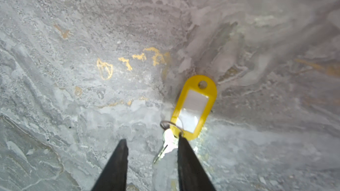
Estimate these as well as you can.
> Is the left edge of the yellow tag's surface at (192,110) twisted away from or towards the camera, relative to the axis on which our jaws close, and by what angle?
14° away.
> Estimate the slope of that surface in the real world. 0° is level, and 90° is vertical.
1°.
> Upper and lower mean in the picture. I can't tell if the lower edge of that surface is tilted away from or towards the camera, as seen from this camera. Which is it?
Away.
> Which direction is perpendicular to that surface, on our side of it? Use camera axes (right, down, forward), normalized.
[-0.14, 0.47, -0.87]
